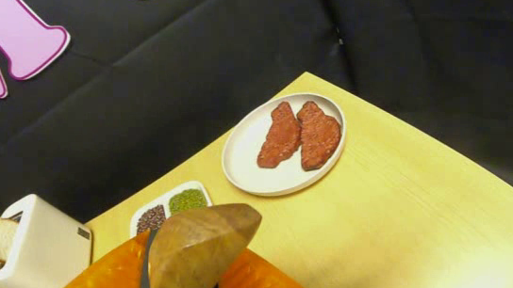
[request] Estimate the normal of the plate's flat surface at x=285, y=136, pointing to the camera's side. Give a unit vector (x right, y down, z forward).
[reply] x=-0.54, y=-0.52, z=-0.66
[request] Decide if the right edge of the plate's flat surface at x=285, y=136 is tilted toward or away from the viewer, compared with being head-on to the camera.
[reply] toward
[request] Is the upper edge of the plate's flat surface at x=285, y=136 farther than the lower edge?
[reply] yes
